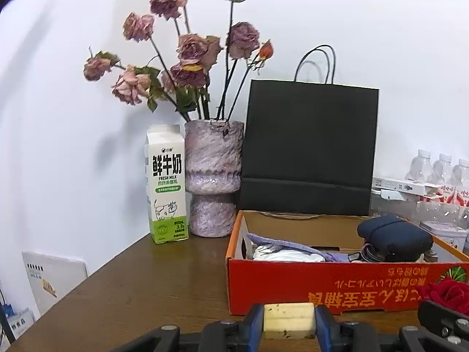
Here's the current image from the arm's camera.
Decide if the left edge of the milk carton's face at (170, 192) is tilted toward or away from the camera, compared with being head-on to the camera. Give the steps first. Normal (right, down, forward): x=0.41, y=0.09, z=-0.91
Result: Toward
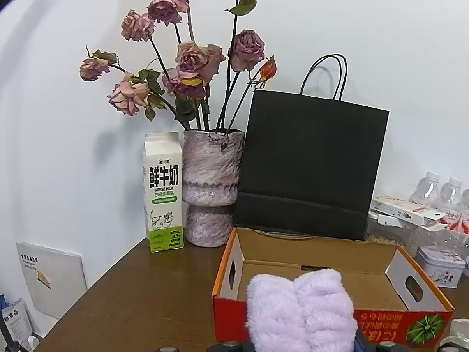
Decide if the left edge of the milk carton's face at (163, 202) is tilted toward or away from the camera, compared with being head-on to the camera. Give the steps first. Normal (right, down, forward): x=0.37, y=0.19, z=-0.91
Result: Toward
